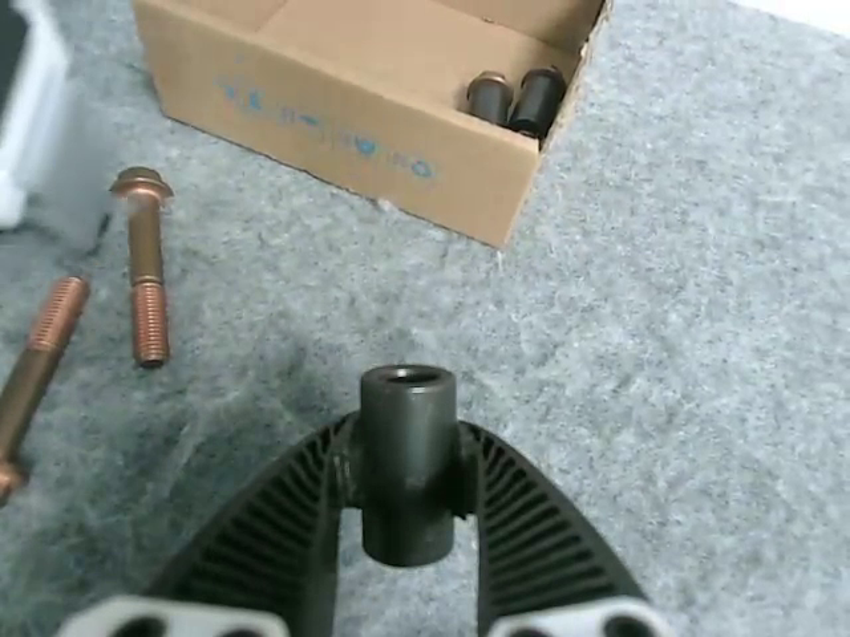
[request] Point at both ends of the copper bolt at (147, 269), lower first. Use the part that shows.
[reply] (150, 367) and (144, 167)
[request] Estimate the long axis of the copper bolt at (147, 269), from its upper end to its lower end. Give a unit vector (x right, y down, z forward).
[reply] (0.22, 0.87, -0.44)
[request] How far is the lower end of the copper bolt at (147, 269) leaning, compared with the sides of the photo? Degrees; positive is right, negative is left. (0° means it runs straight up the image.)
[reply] 2
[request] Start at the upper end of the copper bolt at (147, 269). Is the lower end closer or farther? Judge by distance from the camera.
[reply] Closer.
